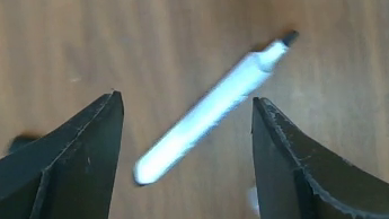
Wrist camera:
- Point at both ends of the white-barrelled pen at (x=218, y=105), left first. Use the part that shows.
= (x=136, y=181) and (x=296, y=31)
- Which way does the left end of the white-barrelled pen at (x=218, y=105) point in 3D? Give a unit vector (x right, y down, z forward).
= x=-0.63, y=0.60, z=0.50
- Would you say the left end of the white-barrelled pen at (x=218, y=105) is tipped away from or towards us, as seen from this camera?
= away from us
